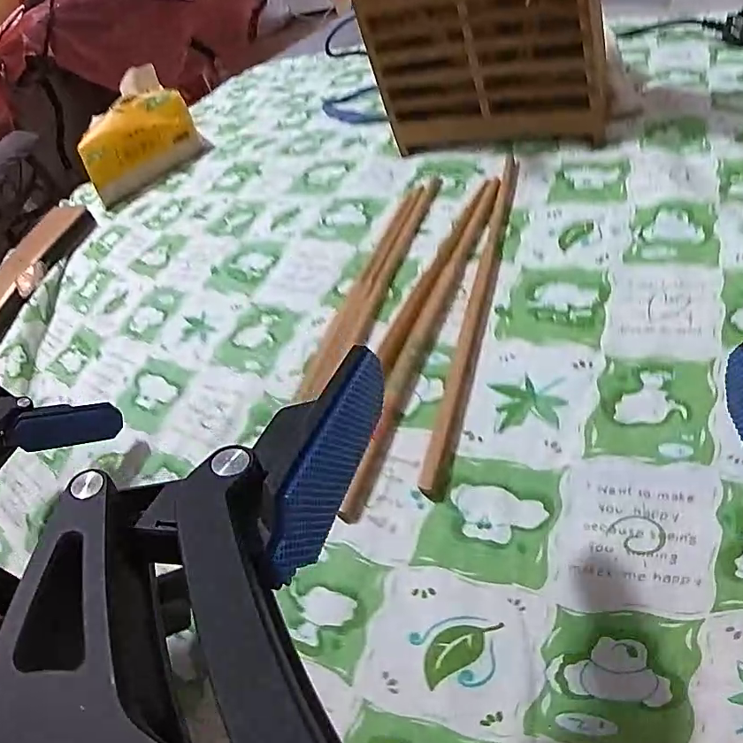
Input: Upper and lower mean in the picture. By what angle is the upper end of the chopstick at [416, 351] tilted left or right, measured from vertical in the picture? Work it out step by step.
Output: Ends: upper [490, 180]; lower [347, 522]
Result: 23° right.
